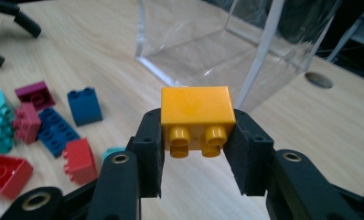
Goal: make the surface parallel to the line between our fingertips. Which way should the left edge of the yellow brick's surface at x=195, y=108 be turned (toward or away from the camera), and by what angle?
0 degrees
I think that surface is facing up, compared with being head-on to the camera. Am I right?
yes
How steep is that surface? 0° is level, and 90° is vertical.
12 degrees
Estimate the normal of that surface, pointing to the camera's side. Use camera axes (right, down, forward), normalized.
x=0.02, y=-0.53, z=-0.85
